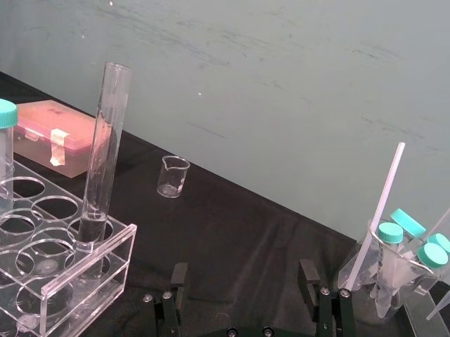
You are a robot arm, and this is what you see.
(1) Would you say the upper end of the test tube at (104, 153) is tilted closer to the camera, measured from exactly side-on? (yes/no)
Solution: Yes
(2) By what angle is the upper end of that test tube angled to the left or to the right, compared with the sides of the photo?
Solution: Right by 10 deg
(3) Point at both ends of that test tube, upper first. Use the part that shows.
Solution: (119, 64) and (89, 242)
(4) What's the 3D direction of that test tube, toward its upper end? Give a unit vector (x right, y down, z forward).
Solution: [0.27, -0.93, -0.24]
